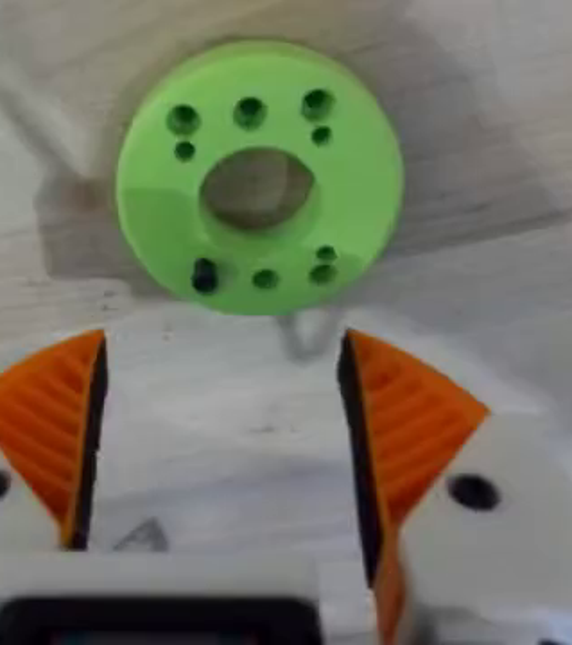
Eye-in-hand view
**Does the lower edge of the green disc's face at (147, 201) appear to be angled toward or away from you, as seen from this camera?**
away from me

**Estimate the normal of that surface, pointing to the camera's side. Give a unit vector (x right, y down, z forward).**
[0.07, 0.60, -0.80]

